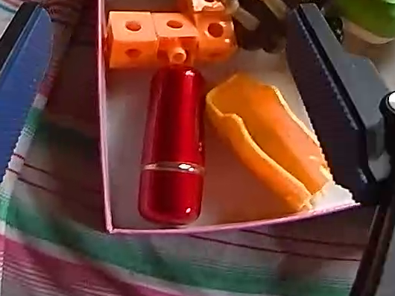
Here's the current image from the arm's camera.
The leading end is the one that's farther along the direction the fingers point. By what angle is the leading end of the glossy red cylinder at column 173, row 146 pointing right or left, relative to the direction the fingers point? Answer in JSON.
{"direction": "right", "degrees": 3}
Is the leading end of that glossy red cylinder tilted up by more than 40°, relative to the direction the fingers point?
nope
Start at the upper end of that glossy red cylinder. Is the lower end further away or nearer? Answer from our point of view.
nearer
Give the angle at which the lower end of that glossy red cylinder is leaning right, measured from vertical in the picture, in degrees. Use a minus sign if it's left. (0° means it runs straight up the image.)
-3
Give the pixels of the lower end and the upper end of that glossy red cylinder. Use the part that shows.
column 169, row 225 and column 176, row 66
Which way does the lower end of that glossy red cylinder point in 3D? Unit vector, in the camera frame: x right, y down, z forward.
(-0.01, 0.97, -0.25)
